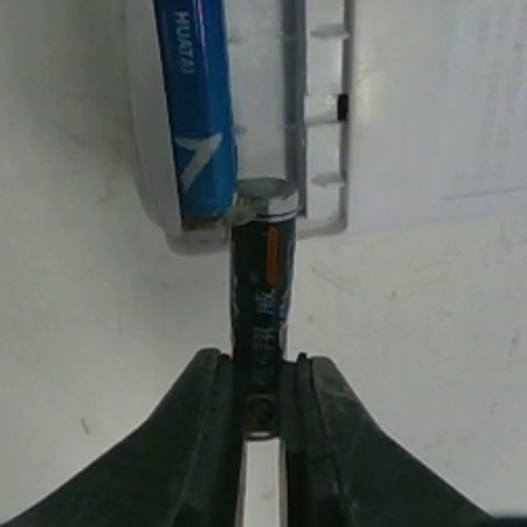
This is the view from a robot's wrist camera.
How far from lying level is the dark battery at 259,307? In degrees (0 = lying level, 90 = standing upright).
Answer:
15°
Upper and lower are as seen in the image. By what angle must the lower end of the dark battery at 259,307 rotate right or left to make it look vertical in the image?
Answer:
Turn it 2° right
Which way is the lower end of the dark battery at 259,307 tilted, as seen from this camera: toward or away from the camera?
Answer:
Away
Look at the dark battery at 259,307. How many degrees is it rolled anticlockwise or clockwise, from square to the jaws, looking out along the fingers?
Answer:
2° clockwise
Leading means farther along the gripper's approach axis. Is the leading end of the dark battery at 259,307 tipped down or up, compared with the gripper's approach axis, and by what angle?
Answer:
66° up
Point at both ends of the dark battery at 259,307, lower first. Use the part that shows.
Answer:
254,438 and 263,177
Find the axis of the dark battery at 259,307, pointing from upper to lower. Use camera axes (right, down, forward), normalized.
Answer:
(-0.03, 0.89, 0.45)
